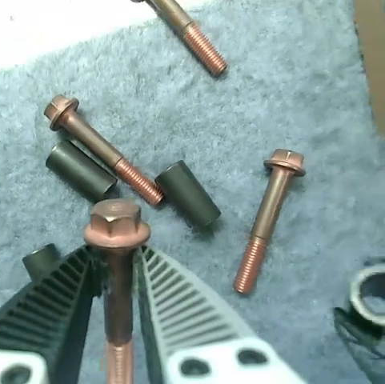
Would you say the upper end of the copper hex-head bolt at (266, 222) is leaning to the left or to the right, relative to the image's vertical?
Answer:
To the right.
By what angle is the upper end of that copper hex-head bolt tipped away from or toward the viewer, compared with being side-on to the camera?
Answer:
1° away from the viewer.
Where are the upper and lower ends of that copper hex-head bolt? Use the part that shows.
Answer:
(292, 151) and (241, 293)
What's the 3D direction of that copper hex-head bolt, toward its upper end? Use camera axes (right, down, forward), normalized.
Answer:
[0.33, -0.94, 0.03]
